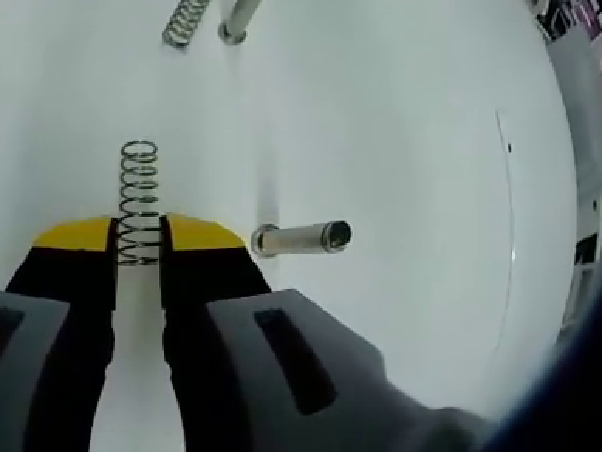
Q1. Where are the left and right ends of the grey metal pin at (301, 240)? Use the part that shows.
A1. (251, 242) and (352, 234)

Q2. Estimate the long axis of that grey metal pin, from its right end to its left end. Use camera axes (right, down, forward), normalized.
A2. x=-0.54, y=0.05, z=0.84

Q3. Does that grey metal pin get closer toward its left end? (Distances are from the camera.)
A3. no

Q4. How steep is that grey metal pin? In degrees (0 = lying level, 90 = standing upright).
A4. 89°

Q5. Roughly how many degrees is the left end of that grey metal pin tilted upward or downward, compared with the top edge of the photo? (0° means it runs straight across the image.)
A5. downward by 4°

